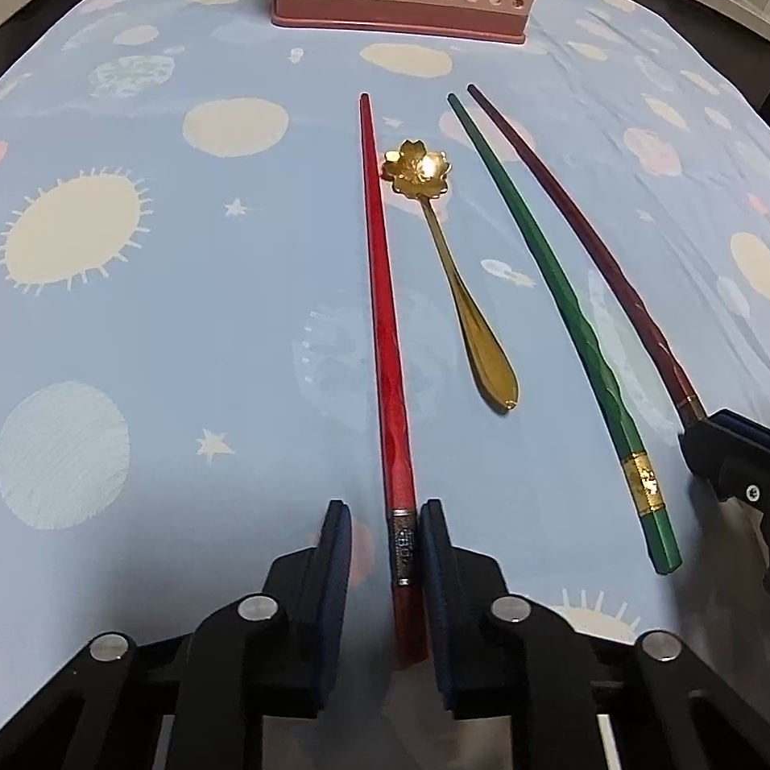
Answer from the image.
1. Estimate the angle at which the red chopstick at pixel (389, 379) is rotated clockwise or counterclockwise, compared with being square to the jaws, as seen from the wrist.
counterclockwise by 5 degrees
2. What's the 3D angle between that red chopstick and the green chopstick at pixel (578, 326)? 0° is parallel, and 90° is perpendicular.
9 degrees
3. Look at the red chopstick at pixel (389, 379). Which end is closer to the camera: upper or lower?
lower
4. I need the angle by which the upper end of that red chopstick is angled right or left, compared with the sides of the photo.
left by 5 degrees
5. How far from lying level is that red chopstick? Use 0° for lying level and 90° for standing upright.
1 degree
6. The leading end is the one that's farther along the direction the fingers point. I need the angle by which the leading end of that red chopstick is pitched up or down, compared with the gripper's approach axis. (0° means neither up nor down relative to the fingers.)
up by 47 degrees
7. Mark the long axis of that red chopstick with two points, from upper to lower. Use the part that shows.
(364, 93) and (413, 665)
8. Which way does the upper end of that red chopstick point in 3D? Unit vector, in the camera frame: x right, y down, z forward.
x=-0.07, y=-0.88, z=0.46
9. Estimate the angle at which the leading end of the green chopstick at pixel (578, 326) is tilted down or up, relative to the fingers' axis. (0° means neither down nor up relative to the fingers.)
up by 48 degrees
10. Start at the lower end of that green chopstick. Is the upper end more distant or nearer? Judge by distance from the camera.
more distant
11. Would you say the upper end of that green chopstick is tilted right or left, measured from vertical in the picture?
left
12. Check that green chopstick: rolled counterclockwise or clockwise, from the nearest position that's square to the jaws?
counterclockwise
